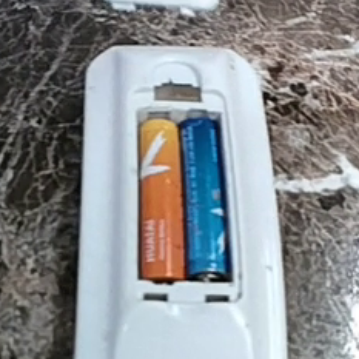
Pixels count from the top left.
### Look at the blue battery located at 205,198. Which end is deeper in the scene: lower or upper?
the upper end

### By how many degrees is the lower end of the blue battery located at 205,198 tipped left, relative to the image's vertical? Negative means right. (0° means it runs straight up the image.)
-3

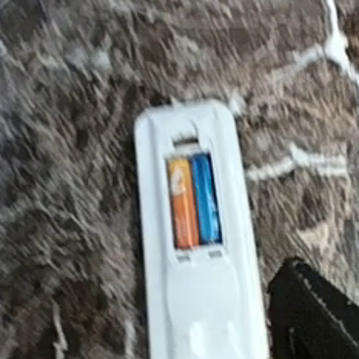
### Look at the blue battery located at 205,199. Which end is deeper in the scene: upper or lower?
the upper end

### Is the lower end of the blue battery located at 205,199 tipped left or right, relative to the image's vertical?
right

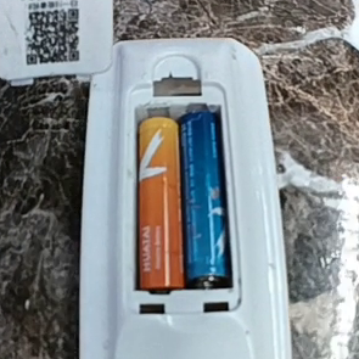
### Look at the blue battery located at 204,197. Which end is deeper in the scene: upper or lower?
the upper end

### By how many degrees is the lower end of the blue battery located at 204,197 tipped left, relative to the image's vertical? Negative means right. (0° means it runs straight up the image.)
-4

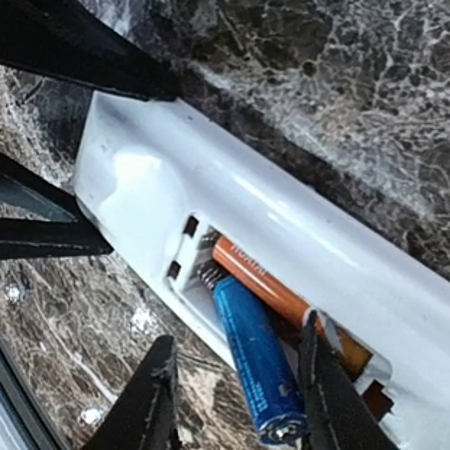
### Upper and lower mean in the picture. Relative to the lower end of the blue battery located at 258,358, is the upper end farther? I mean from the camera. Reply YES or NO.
YES

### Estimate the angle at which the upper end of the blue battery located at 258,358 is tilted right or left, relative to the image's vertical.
left by 21 degrees

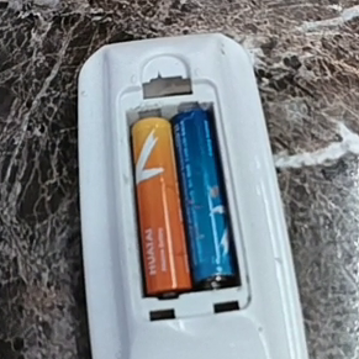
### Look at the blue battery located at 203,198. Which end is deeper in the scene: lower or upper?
the upper end

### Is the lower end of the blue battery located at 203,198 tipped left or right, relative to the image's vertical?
right

